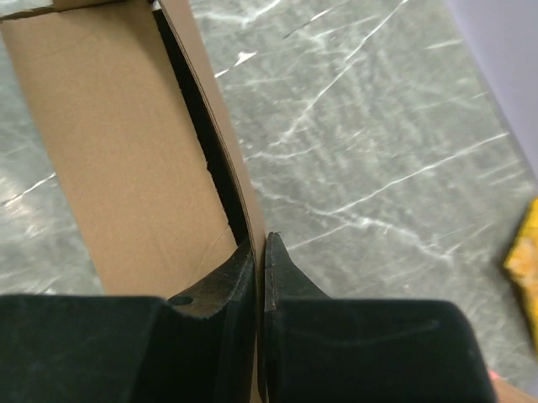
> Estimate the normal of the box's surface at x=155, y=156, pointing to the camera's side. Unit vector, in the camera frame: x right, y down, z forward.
(0.33, -0.10, -0.94)
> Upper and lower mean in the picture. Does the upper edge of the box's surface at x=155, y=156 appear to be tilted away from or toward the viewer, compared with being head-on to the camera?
away
